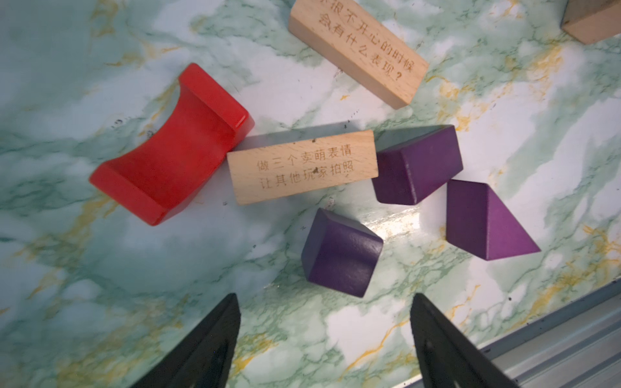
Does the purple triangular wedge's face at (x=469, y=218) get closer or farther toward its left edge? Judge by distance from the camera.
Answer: Farther
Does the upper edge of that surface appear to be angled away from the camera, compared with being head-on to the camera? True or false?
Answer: False
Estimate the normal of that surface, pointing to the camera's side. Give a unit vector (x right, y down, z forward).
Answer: [-0.96, 0.07, -0.27]
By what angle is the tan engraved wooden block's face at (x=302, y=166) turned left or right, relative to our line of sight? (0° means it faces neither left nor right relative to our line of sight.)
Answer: Right by 8°
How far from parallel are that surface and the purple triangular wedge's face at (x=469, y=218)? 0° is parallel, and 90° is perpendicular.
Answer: 84°
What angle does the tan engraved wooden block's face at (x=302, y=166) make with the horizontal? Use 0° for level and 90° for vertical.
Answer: 1°
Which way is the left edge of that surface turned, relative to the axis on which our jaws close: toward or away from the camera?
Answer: Toward the camera
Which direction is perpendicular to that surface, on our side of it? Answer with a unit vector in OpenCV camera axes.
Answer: [0.17, 0.15, -0.97]
